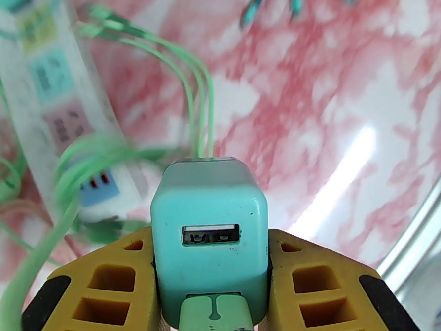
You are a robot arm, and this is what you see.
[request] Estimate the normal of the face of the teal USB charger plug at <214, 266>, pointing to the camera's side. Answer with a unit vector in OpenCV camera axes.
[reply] [0.07, 0.18, -0.98]
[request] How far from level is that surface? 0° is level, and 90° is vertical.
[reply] 6 deg.
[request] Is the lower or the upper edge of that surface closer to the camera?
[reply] The upper edge.
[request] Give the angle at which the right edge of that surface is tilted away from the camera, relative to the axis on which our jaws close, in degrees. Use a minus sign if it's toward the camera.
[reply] 0
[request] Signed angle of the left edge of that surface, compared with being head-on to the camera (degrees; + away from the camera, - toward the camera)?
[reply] -4
